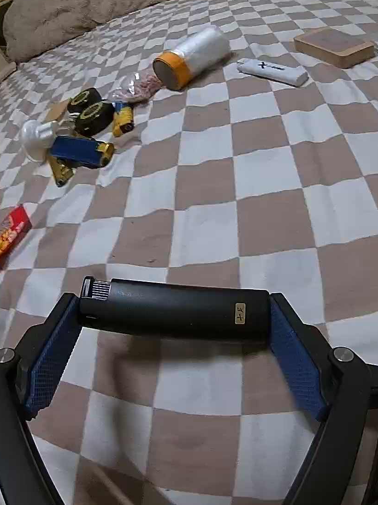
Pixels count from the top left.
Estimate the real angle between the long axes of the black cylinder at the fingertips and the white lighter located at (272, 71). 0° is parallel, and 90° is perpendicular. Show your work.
Ends: left (79, 302); right (270, 316)
Axis, right to left (right, down, forward): [-1.00, -0.06, 0.02]
Other ends: right (308, 80); left (237, 64)
Other axis, left to right: [0.62, 0.56, -0.55]
Result: 49°

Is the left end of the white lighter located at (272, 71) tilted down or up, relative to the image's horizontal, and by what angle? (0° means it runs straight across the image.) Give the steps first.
Ends: left (237, 64); right (308, 80)
Result: Up by 13°

